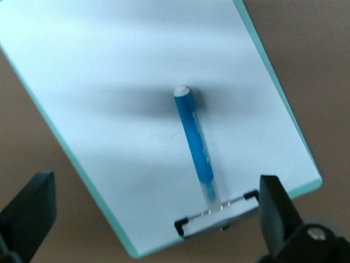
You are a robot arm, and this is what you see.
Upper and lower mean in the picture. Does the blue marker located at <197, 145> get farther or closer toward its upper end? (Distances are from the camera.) closer
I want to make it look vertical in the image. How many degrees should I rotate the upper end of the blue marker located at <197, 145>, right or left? turn it right by 15°
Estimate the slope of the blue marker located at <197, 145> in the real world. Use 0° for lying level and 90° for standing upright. 3°
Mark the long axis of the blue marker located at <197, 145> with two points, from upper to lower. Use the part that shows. <181, 86> and <215, 209>
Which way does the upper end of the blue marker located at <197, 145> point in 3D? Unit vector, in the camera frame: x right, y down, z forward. x=-0.26, y=-0.86, z=-0.45
